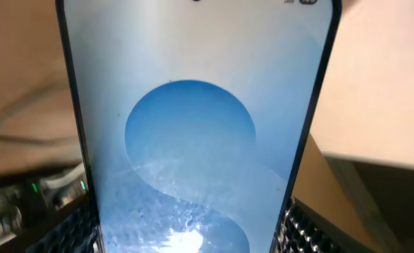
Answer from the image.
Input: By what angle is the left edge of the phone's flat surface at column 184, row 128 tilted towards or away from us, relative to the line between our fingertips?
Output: away by 2 degrees
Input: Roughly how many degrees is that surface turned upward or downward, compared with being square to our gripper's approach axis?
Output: up by 6 degrees
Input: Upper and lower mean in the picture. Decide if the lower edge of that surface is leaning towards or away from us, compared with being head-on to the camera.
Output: away
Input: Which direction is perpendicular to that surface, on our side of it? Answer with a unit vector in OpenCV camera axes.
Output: (0.03, 0.34, -0.94)
